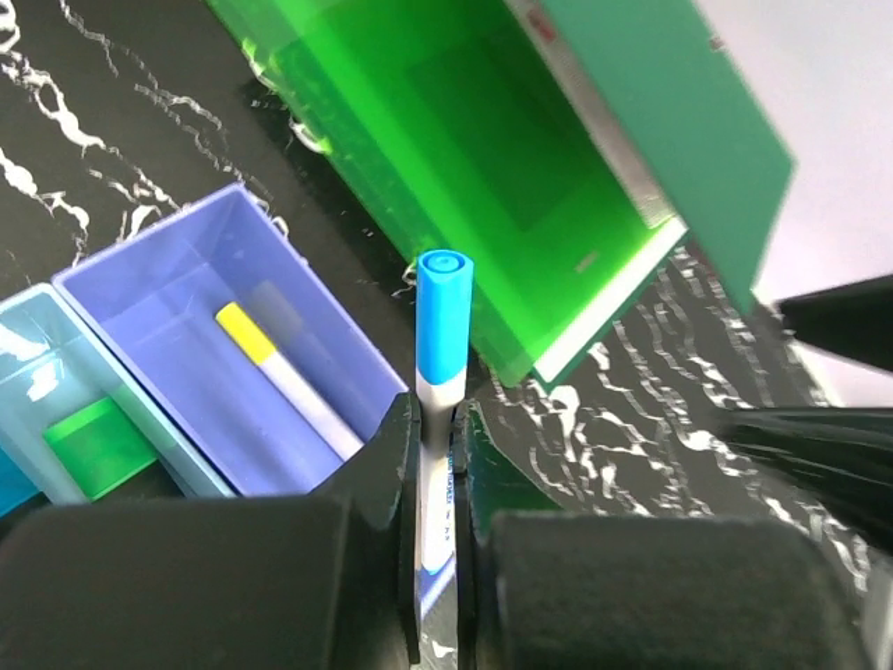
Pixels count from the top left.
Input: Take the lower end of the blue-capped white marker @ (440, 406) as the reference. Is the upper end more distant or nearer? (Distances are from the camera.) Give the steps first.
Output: Ends: upper (446, 250); lower (434, 573)
Axis, lower to upper (right, down, forward): (0.03, -0.79, -0.61)
Result: nearer
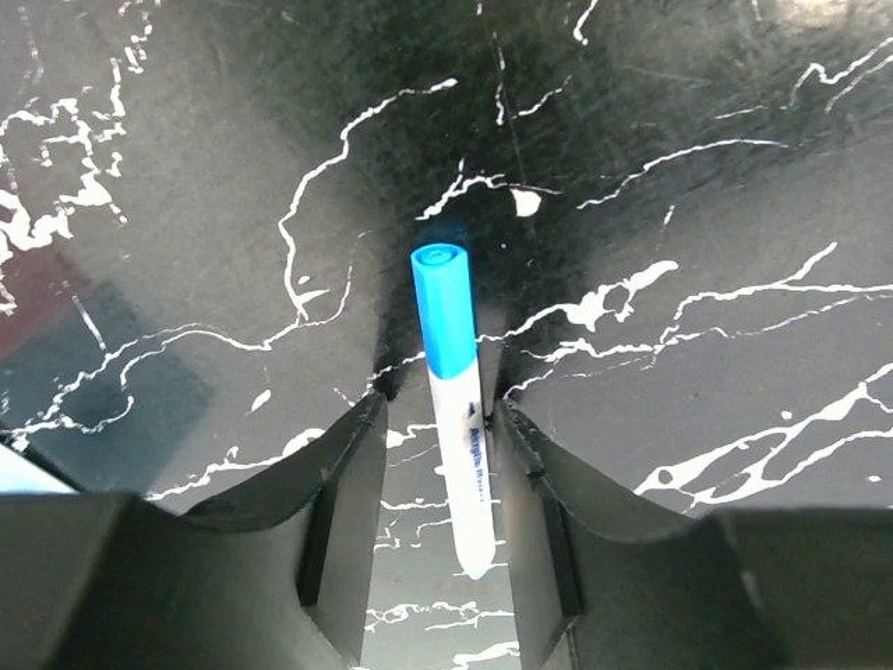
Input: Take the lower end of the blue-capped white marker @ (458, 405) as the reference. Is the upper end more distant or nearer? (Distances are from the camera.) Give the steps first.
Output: Ends: upper (439, 243); lower (478, 578)
Axis, lower to upper (right, down, forward): (-0.10, -0.79, -0.61)
Result: nearer
